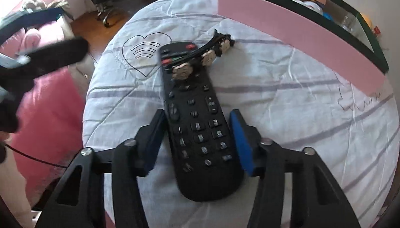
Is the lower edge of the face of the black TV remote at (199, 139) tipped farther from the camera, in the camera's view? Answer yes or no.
no
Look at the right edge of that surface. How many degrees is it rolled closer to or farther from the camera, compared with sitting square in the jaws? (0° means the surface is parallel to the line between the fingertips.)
1 deg closer
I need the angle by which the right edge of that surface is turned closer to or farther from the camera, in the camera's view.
0 deg
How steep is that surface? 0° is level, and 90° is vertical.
3 deg
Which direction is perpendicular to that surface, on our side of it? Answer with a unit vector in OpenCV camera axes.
[0.01, -0.45, -0.89]
